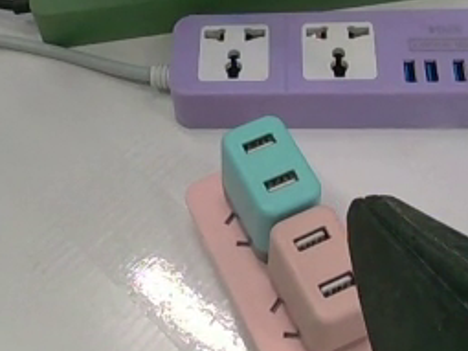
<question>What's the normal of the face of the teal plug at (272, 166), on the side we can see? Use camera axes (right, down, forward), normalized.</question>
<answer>x=-0.03, y=-0.50, z=-0.87</answer>
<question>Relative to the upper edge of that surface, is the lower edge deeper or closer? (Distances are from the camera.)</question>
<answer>closer</answer>
